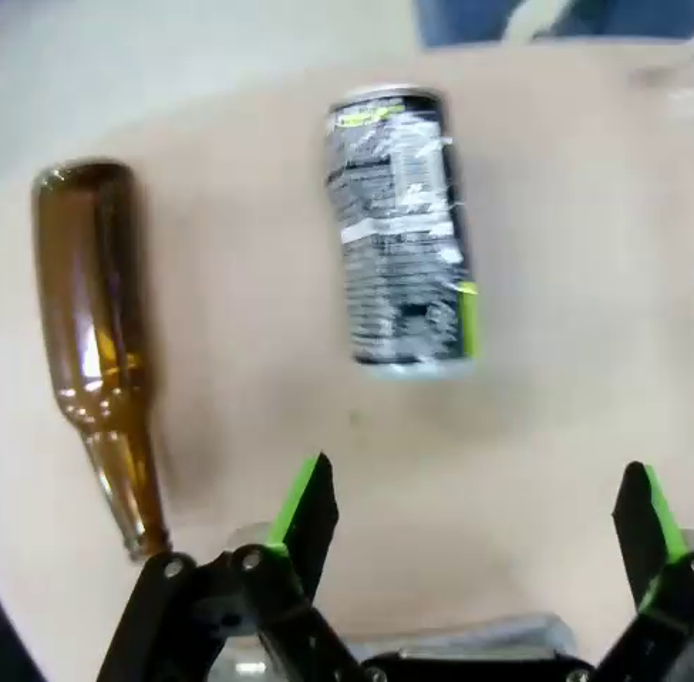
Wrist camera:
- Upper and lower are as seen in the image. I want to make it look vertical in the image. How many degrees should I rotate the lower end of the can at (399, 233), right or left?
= Turn it left by 7 degrees
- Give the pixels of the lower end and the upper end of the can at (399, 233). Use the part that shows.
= (418, 379) and (382, 87)
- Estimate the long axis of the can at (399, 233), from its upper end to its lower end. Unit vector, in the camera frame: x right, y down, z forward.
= [0.14, 0.99, 0.08]
